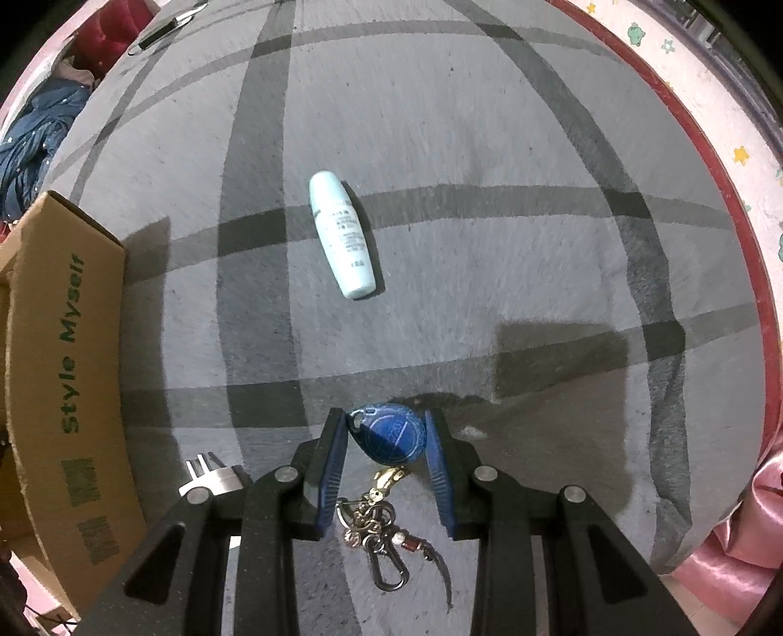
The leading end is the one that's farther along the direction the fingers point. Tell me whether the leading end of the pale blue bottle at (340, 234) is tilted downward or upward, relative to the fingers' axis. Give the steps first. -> Ends: upper (319, 171); lower (362, 297)
Axis, lower to upper (right, down, forward): (-0.34, -0.93, 0.15)
Fingers: (-0.02, -0.18, 0.98)
Result: up
